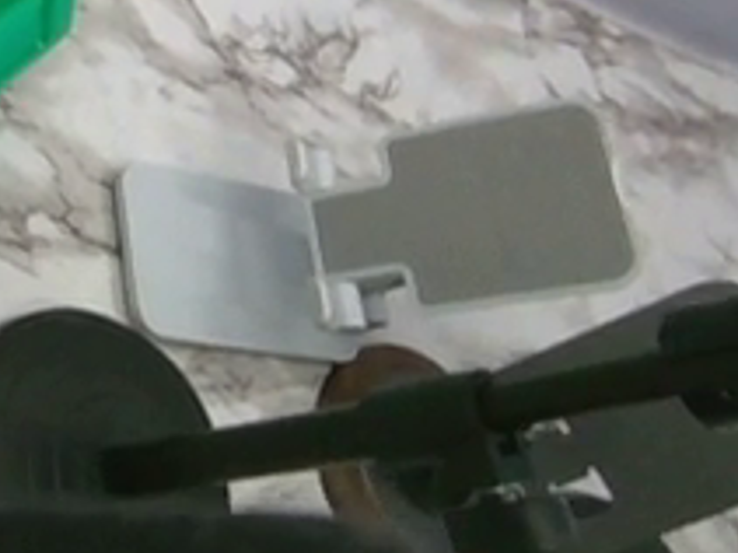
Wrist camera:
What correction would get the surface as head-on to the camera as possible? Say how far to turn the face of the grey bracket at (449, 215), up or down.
turn it 11 deg down
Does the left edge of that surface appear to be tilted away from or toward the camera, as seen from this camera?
away
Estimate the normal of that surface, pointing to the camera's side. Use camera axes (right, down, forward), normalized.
(-0.24, -0.14, -0.96)
